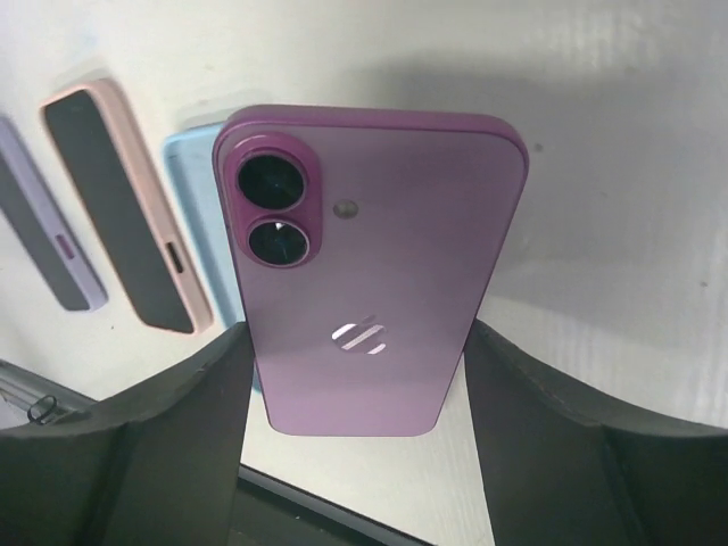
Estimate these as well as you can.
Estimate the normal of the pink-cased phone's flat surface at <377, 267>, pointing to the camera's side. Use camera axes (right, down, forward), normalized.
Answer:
x=0.01, y=0.69, z=-0.72
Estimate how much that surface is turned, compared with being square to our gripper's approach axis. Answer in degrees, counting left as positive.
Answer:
-1
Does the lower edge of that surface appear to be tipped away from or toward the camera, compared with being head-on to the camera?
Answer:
Away from the camera.
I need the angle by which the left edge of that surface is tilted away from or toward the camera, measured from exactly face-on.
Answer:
2 degrees toward the camera.
